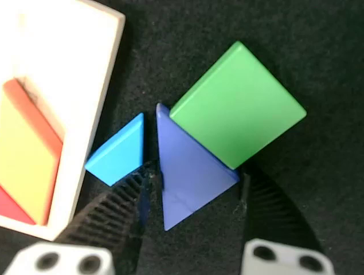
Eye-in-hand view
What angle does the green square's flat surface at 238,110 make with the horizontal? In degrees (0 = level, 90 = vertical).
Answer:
2°
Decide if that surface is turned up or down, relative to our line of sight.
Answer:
down
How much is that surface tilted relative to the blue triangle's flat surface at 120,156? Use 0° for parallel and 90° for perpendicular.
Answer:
2°
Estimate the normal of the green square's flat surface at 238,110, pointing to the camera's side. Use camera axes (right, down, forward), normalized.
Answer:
[-0.07, 0.53, -0.85]
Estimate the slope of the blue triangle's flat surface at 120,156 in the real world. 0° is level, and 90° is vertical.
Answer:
2°
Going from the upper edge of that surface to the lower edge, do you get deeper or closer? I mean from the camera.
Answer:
deeper
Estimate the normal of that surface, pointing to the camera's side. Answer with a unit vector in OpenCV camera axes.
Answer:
[-0.03, 0.53, -0.85]
